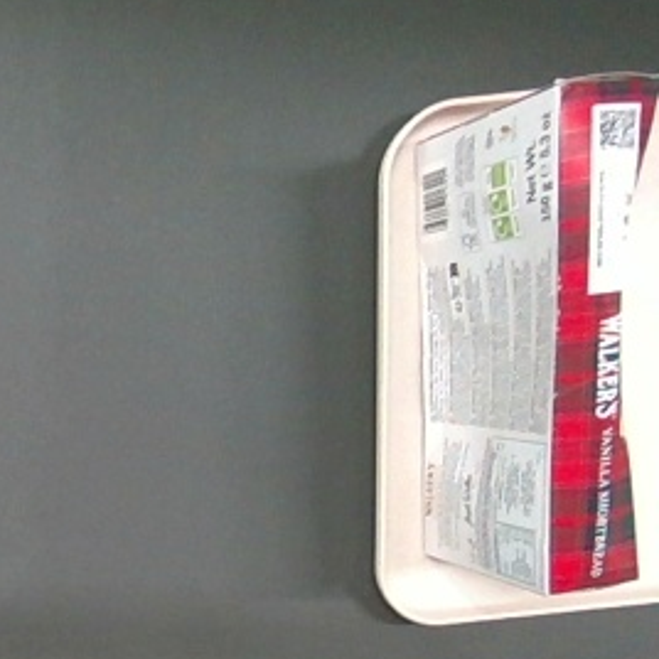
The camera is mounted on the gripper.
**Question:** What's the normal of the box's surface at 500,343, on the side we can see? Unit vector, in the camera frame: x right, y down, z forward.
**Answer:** x=-0.92, y=0.08, z=-0.39

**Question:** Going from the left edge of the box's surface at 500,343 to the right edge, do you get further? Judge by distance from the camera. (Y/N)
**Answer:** N

